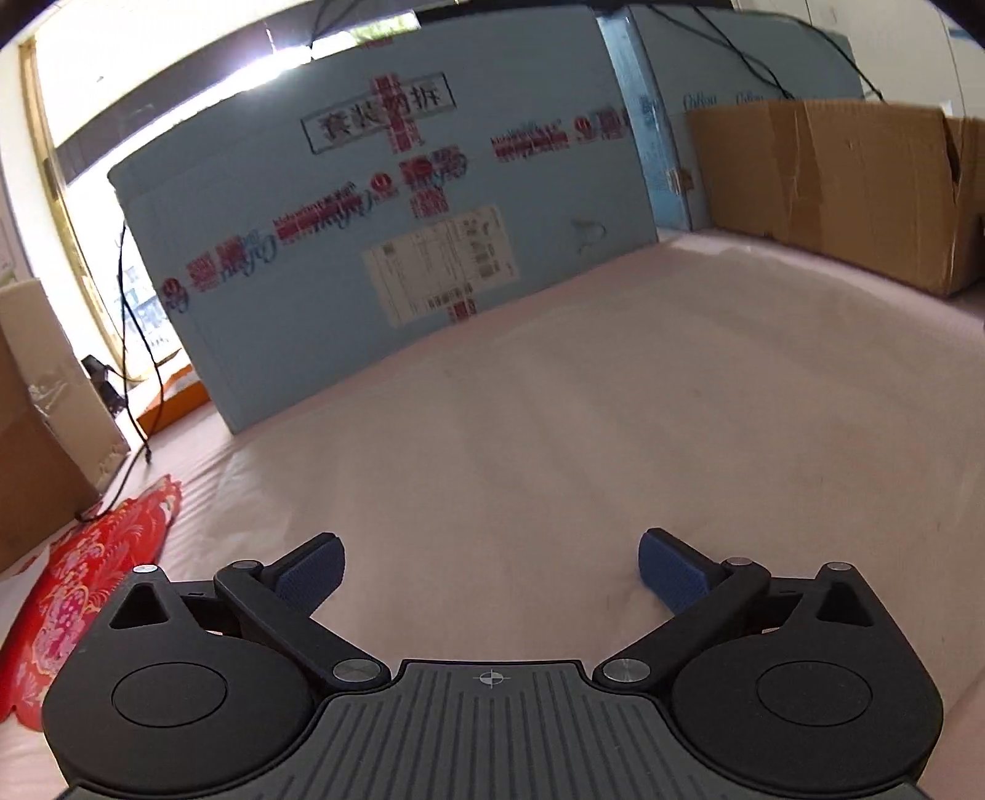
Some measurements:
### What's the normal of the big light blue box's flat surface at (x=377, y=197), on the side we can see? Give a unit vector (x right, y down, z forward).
x=0.34, y=0.34, z=-0.87

